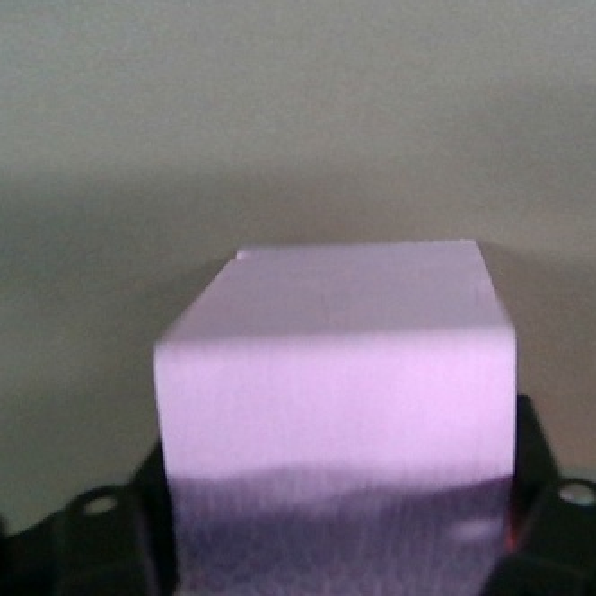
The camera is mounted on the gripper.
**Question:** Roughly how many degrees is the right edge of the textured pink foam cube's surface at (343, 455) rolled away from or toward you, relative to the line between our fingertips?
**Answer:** Away by 1°

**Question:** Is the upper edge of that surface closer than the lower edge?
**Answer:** Yes

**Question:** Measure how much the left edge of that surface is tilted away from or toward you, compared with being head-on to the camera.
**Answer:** Away by 4°

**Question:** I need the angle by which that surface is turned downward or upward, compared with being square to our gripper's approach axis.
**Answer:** Down by 1°

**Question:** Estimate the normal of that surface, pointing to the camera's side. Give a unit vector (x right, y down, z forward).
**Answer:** x=-0.12, y=0.32, z=-0.94

